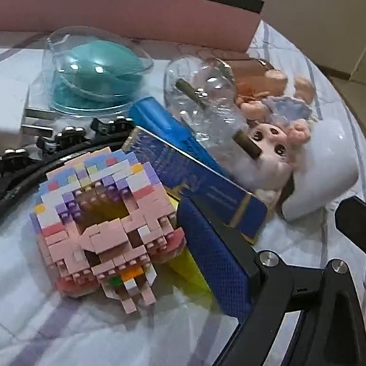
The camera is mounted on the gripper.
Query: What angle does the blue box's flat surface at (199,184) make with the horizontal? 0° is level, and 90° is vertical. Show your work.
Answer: Normal (right, down, forward): x=0.00, y=-0.13, z=-0.99
Up: x=0.41, y=-0.52, z=-0.74
Result: 36°
